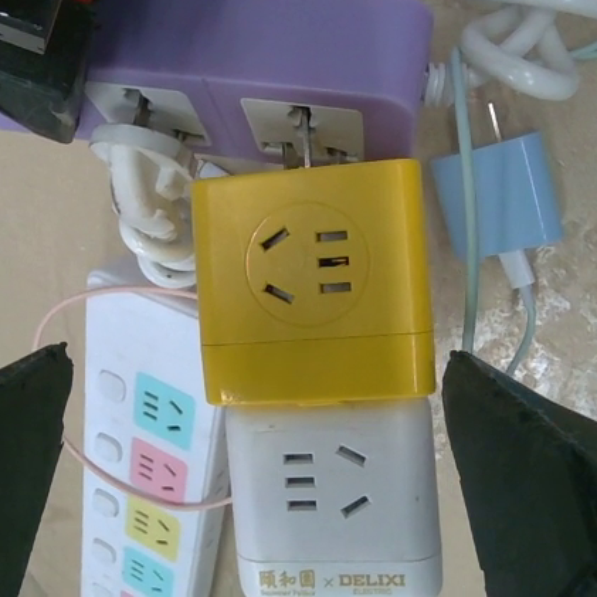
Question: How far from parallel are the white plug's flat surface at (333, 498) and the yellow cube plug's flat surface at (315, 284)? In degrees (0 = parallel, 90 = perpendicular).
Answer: 5 degrees

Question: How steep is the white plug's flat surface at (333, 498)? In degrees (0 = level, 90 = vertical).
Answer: 17 degrees

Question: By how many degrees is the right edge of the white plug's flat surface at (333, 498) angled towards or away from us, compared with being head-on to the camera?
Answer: 6 degrees towards

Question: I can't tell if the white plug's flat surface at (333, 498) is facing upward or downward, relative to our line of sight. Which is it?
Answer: down

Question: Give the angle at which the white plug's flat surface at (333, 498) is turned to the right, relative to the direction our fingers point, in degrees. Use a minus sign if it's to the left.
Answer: -13

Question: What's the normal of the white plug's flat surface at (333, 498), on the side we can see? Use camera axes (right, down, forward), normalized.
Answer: (-0.15, 0.16, -0.98)

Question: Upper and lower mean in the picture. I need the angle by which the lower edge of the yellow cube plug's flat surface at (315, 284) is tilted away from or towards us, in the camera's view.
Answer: 4 degrees away

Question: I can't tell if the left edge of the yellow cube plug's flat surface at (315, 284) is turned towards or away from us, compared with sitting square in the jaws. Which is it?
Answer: away

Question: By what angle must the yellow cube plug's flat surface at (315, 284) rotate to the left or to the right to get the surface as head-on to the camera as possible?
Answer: turn it 10 degrees right

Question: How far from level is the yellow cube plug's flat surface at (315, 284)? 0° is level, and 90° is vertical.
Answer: 18 degrees

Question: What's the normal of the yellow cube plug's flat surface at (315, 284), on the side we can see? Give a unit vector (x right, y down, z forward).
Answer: (-0.20, 0.08, -0.98)

